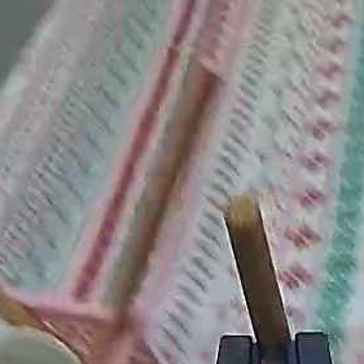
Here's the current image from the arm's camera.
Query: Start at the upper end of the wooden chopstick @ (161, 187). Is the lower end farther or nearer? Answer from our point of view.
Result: Farther.
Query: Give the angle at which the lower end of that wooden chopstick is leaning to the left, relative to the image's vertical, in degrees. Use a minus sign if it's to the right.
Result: 21
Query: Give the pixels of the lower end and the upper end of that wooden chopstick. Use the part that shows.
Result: (115, 311) and (209, 64)
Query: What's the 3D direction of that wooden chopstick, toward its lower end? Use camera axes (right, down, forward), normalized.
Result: (-0.32, 0.81, 0.50)
